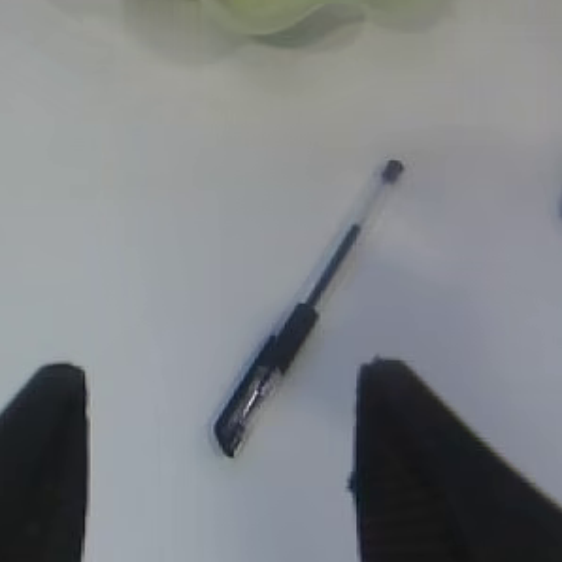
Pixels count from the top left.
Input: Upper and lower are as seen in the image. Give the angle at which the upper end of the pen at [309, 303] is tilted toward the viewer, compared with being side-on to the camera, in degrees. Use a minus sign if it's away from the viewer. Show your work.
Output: Ends: upper [399, 161]; lower [218, 449]
Axis, lower to upper (right, down, forward): (0.49, -0.74, 0.45)
Result: -27
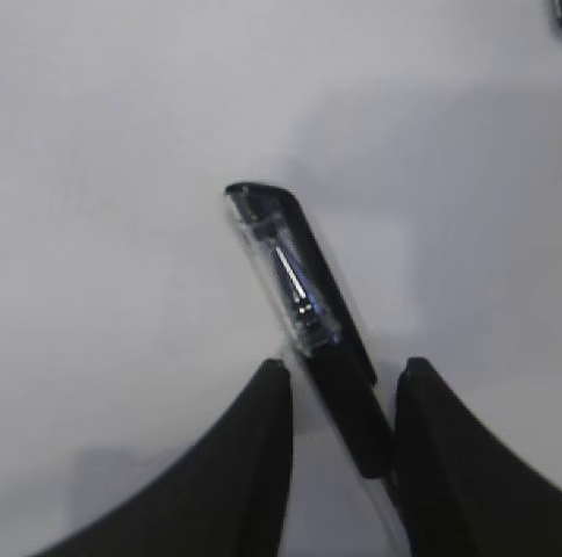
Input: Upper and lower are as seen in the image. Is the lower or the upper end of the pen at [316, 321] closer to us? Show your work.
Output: Ends: lower [388, 474]; upper [248, 177]
Axis, upper to lower (right, down, forward): (0.42, 0.90, 0.08)
Result: the upper end
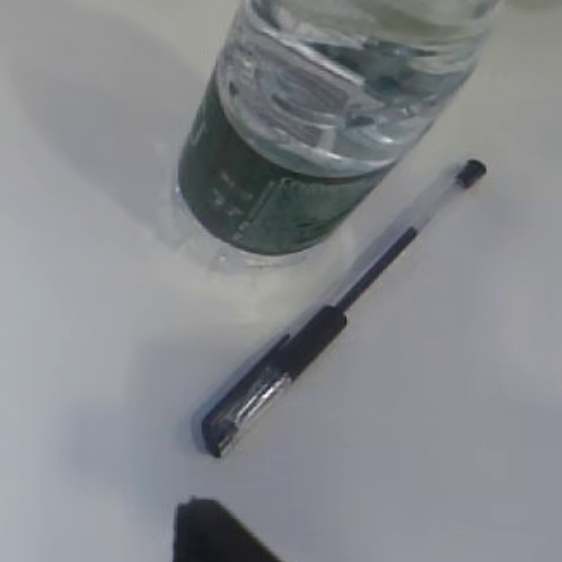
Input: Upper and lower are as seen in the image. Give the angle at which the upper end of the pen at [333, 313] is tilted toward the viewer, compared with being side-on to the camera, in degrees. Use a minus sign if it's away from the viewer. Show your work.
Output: Ends: upper [479, 161]; lower [205, 448]
Axis, lower to upper (right, down, forward): (0.60, -0.64, 0.48)
Result: -31
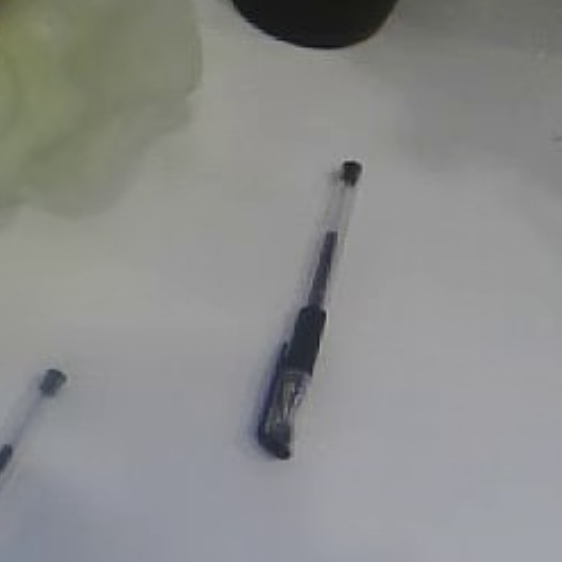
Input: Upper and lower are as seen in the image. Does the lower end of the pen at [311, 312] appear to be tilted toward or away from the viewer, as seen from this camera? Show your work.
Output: Ends: lower [270, 456]; upper [354, 161]
Axis, upper to lower (right, down, forward): (-0.19, 0.69, -0.69)
Result: toward the viewer
